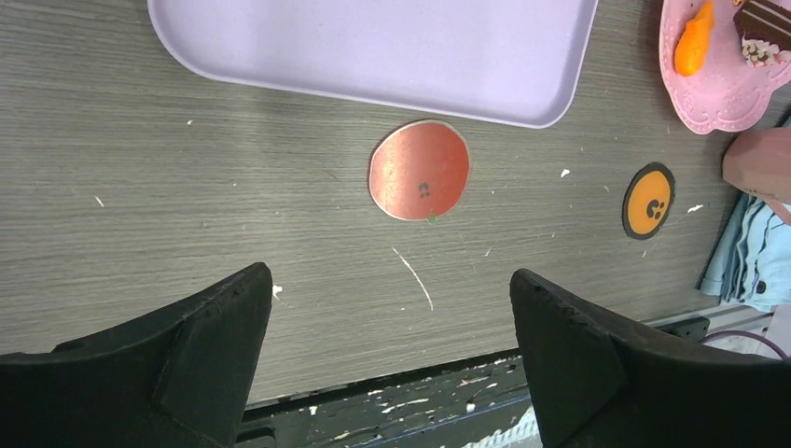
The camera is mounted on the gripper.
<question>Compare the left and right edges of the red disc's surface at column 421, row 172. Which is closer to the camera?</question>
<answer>the left edge</answer>
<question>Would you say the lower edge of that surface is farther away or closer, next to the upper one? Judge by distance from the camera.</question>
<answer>farther away</answer>
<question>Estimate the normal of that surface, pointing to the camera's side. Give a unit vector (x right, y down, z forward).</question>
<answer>x=0.41, y=0.31, z=-0.86</answer>
